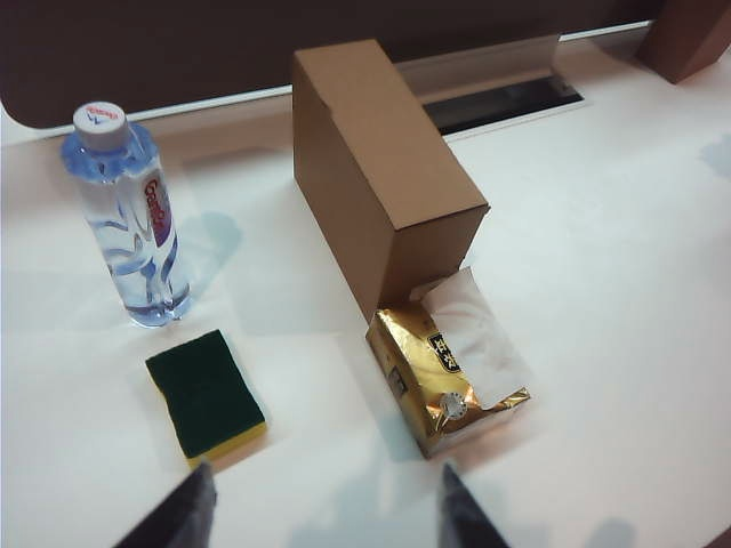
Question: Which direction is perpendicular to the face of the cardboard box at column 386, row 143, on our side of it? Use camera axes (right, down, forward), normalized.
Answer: (0.11, -0.54, -0.83)

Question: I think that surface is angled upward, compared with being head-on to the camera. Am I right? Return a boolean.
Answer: True

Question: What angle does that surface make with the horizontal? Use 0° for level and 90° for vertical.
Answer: 2°.

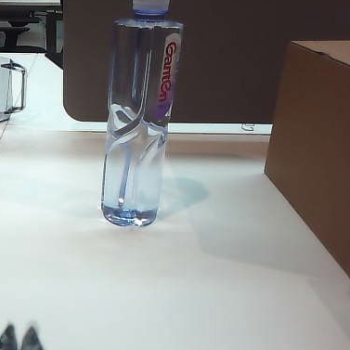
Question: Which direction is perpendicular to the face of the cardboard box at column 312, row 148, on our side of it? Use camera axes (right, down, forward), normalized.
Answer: (-0.98, 0.00, -0.17)

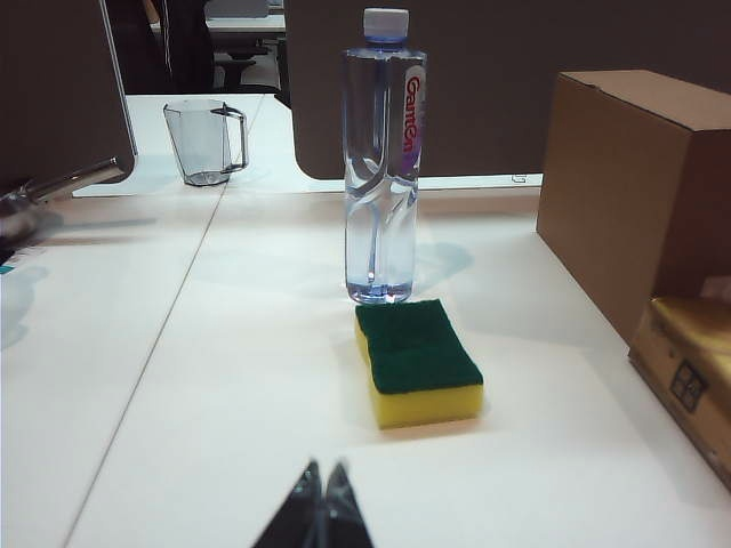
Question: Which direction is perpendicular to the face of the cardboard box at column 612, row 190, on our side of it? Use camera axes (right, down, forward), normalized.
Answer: (-1.00, 0.06, -0.01)

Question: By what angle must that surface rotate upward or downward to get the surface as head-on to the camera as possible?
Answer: Turn it upward by 3°.

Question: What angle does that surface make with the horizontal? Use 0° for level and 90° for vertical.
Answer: 88°.

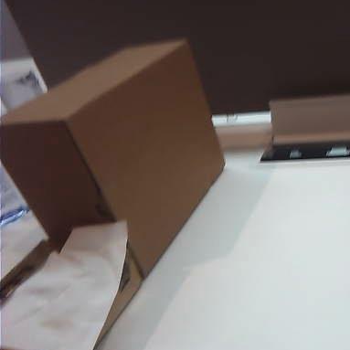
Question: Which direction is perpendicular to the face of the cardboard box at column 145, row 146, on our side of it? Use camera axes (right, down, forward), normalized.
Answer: (0.84, -0.05, -0.54)

